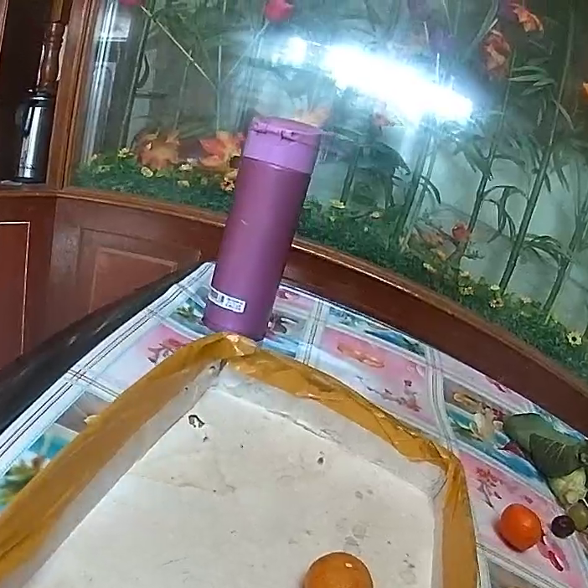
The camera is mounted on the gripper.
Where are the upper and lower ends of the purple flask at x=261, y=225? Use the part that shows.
x=290, y=119 and x=230, y=334
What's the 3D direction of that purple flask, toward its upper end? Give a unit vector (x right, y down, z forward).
(0.32, -0.92, -0.22)
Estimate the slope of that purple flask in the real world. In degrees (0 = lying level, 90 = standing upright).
89 degrees
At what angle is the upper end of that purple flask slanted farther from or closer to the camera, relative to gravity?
1 degree farther
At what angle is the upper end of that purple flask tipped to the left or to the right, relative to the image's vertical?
16 degrees right
